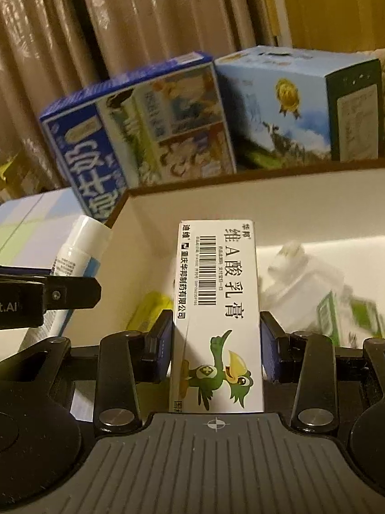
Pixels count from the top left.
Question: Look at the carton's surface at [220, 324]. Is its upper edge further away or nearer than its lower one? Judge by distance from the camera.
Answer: further away

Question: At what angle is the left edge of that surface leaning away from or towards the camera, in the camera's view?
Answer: away from the camera by 1 degree

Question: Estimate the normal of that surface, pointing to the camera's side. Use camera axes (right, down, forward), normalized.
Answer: (-0.09, -0.52, -0.85)

